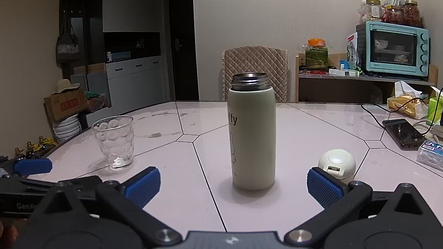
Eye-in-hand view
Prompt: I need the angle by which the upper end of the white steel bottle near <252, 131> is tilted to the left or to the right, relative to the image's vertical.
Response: 2 degrees to the left

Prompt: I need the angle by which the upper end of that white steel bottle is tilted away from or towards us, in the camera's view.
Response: 21 degrees towards us

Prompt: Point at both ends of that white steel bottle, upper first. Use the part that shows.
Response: <249, 72> and <253, 190>

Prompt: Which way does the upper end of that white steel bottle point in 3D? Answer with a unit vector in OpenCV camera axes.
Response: [-0.08, -0.95, -0.31]

